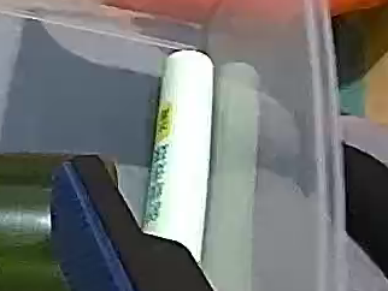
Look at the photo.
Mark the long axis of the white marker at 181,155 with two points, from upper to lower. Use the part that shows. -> 188,49 and 170,260
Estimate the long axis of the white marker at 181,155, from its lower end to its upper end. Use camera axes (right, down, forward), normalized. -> x=0.05, y=-0.85, z=0.52
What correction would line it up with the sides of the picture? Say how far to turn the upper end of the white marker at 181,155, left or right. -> Turn it left by 5 degrees
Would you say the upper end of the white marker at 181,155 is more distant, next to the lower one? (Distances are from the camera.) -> Yep
